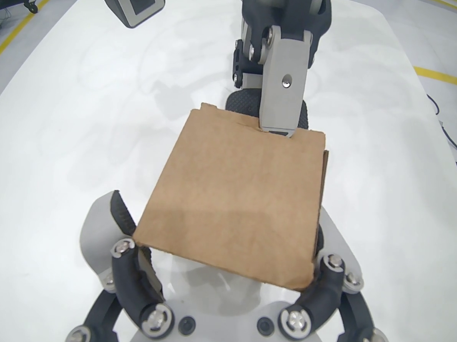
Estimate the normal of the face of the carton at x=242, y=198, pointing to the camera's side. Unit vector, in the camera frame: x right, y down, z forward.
x=0.06, y=-0.47, z=-0.88
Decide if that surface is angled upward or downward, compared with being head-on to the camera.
up
